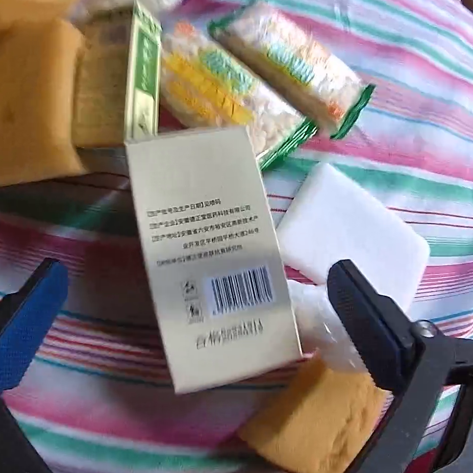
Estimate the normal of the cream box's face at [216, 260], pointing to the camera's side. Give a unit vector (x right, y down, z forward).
x=0.22, y=-0.07, z=-0.97
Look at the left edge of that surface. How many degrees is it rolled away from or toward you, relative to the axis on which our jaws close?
6° toward
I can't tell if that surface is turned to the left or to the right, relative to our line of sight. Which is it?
right
